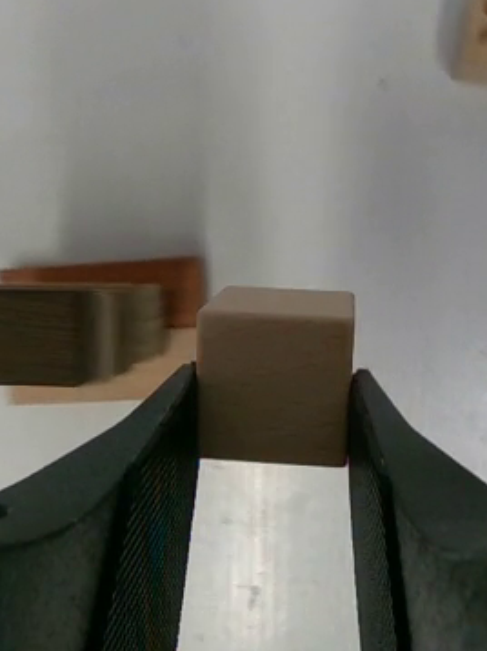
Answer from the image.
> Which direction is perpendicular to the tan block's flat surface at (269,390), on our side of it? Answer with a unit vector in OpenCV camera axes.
x=-0.14, y=0.21, z=-0.97
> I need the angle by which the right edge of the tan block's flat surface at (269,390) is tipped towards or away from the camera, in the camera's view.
Towards by 6 degrees
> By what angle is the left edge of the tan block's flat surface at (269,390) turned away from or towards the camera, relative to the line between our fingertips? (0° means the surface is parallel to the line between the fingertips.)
Away by 3 degrees
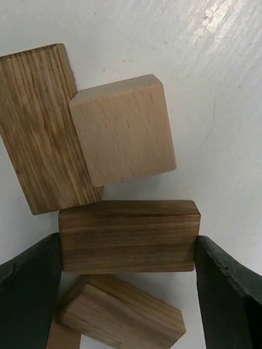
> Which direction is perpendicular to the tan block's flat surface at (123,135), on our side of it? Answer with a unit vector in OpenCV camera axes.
x=0.04, y=0.35, z=-0.94
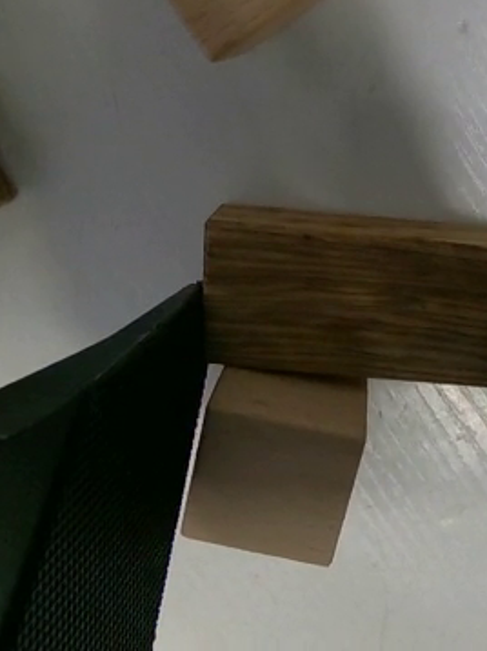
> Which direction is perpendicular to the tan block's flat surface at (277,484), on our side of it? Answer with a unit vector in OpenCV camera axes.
x=-0.16, y=0.40, z=-0.90
